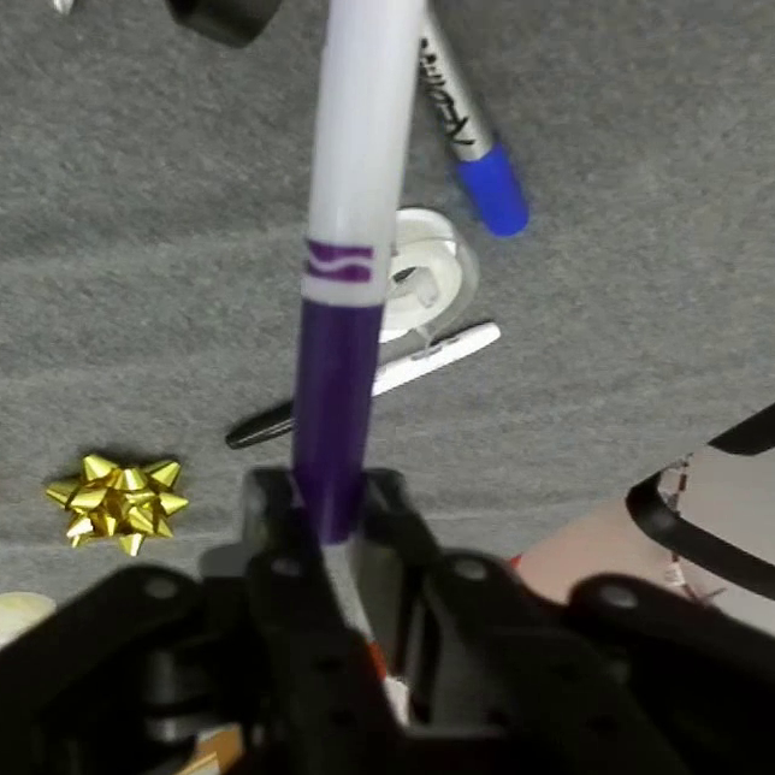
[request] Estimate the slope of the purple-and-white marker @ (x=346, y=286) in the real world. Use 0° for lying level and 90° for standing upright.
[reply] 26°
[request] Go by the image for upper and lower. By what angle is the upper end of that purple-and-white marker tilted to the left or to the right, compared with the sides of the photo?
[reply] 5° right
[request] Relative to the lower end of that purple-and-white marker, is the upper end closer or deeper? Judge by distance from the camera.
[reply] Closer
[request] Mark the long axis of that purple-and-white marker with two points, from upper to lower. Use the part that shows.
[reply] (x=371, y=0) and (x=323, y=543)
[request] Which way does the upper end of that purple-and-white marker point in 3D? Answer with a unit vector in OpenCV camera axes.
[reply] x=0.10, y=-0.93, z=-0.35
